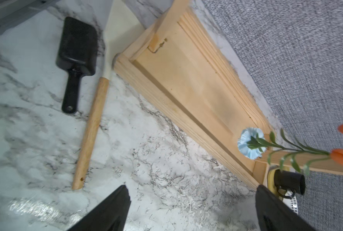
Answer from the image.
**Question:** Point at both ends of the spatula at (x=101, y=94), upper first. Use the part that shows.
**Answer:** (x=125, y=2) and (x=76, y=189)

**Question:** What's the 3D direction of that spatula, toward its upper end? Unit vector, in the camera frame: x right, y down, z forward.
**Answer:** x=0.17, y=-0.97, z=0.18

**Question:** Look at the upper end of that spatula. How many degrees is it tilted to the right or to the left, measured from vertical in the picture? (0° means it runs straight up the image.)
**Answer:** 15° right

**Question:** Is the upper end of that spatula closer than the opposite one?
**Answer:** no

